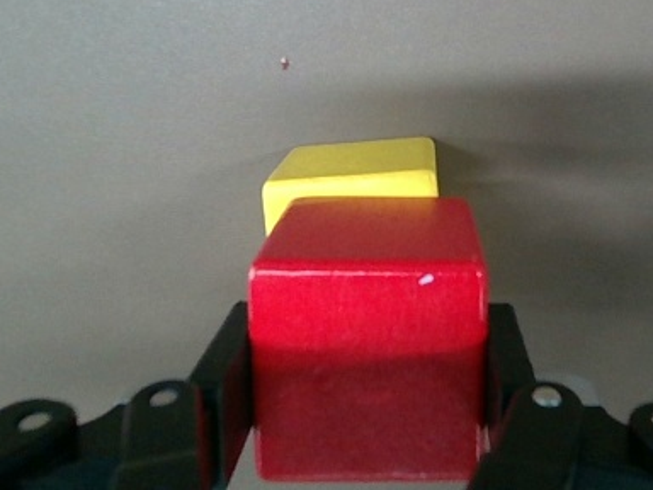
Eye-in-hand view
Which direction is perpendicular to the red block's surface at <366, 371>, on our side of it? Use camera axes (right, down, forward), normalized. [-0.13, 0.34, -0.93]
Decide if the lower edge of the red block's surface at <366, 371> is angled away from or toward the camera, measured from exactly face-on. away from the camera
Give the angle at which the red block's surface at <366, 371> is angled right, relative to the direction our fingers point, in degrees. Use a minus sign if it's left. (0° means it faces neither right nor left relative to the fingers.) 0
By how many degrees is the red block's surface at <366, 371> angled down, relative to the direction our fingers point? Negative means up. 2
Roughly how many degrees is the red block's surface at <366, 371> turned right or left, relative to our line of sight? 4° left
